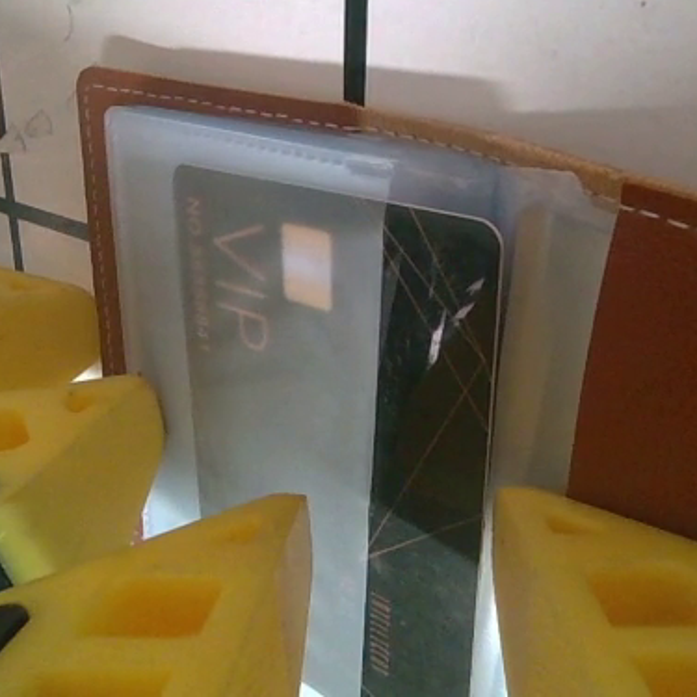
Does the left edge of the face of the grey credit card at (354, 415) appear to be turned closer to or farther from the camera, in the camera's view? farther
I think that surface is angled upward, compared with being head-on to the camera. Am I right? no
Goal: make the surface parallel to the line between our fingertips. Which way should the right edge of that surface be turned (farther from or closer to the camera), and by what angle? turn it farther from the camera by 35 degrees
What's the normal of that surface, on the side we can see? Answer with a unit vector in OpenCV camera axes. (-0.61, 0.33, -0.72)
